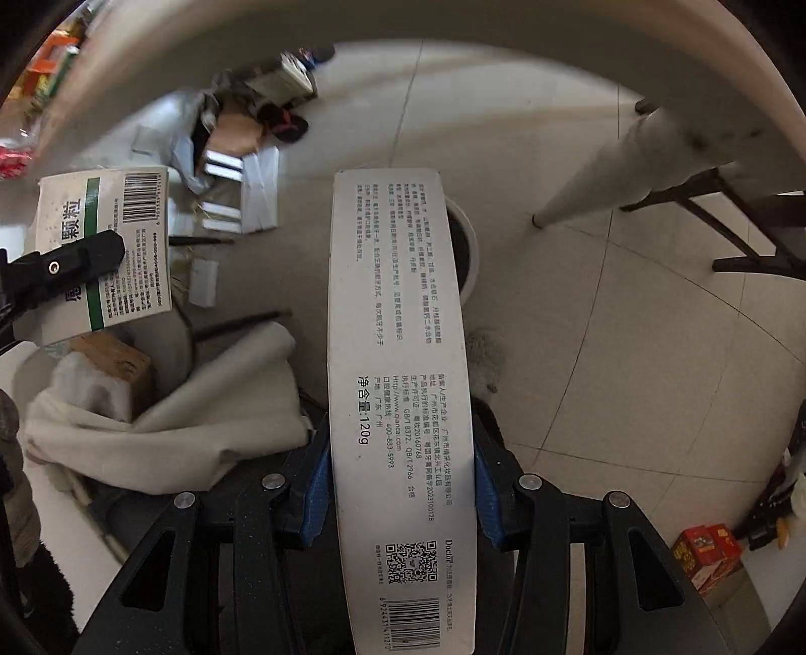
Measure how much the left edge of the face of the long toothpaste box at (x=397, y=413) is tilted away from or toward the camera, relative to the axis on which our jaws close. toward the camera by 4°
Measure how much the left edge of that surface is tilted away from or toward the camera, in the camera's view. toward the camera by 4°
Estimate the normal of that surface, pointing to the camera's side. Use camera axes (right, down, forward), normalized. (0.08, -0.24, -0.97)
